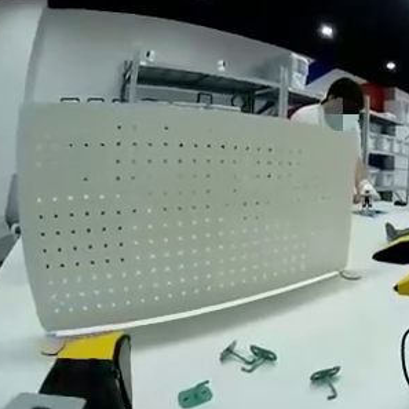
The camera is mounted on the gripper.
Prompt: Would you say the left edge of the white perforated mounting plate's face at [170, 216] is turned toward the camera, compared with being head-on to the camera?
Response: yes

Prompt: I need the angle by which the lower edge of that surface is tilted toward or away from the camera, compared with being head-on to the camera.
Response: 11° away

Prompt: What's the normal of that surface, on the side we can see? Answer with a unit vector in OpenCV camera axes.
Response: (0.39, 0.15, -0.91)

